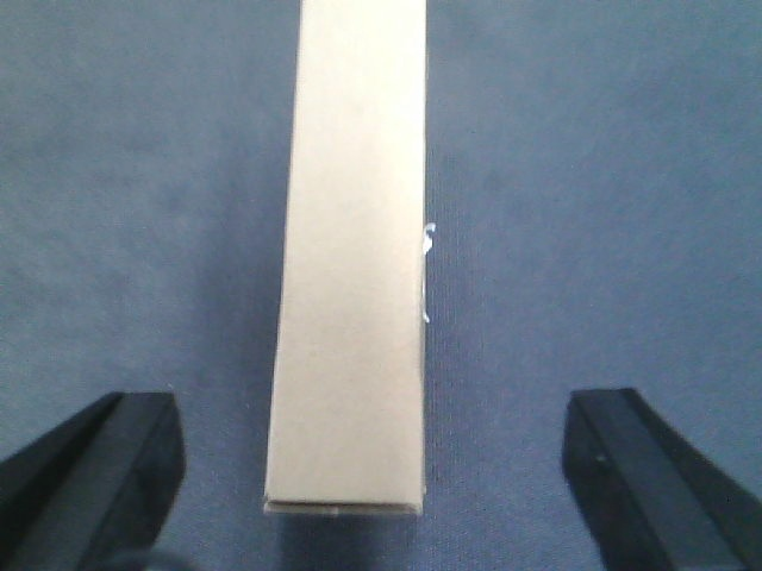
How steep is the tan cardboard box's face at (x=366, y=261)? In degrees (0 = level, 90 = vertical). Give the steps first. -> Normal (right, down, forward): x=-0.07, y=-0.27, z=-0.96
Up: x=0.00, y=-0.28, z=-0.96
Result: 4 degrees.
